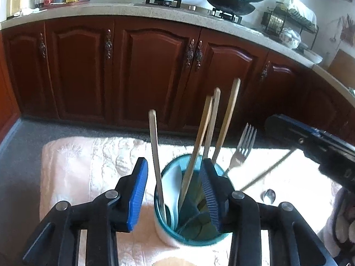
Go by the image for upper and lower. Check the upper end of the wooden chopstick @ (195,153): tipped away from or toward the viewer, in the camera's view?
toward
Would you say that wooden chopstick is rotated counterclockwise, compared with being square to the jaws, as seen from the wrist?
no
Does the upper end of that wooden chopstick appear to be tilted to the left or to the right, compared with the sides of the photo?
right
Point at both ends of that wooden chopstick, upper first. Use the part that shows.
(211,96) and (176,210)
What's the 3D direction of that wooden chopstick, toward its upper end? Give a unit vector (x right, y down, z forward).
x=0.23, y=-0.93, z=-0.27
